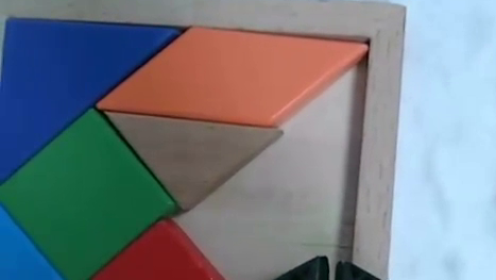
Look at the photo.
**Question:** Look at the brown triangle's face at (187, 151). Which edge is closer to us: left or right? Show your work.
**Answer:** Normal (right, down, forward): [-0.17, -0.13, -0.98]
Result: the right edge

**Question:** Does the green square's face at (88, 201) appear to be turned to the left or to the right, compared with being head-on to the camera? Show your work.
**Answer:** Normal (right, down, forward): [-0.19, -0.17, -0.97]
Result: to the left

